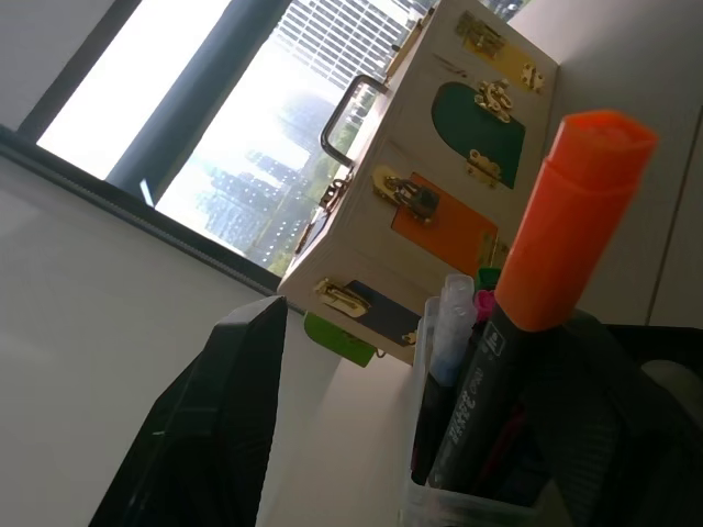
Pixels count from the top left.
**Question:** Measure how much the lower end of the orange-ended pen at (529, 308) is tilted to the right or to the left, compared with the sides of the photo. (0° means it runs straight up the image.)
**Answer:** Left by 24°

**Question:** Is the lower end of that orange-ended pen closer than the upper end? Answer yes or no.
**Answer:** No

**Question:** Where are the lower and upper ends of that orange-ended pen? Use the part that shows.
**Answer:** (444, 493) and (617, 112)

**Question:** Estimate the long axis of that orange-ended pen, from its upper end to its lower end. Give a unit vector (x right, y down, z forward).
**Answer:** [-0.08, 0.79, 0.60]

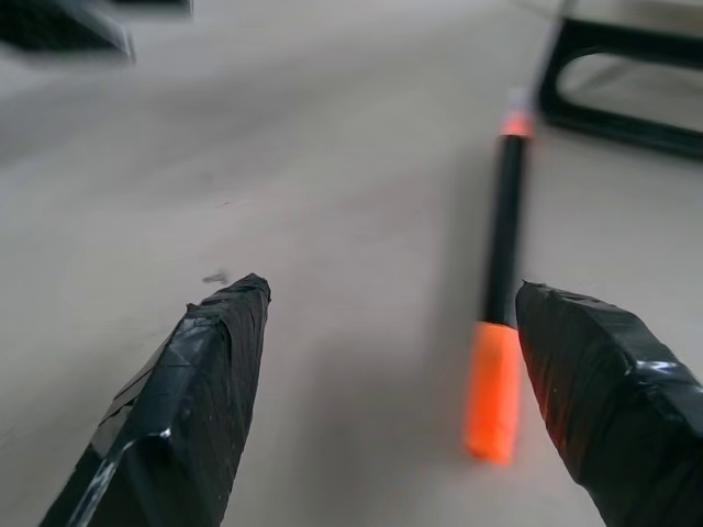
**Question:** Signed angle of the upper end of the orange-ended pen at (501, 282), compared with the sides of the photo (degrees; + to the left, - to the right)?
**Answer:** -5

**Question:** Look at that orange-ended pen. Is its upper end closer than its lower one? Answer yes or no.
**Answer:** No

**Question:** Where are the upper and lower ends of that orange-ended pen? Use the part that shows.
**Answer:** (515, 105) and (486, 461)

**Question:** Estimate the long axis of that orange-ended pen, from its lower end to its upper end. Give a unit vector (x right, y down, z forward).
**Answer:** [0.27, -0.76, 0.59]

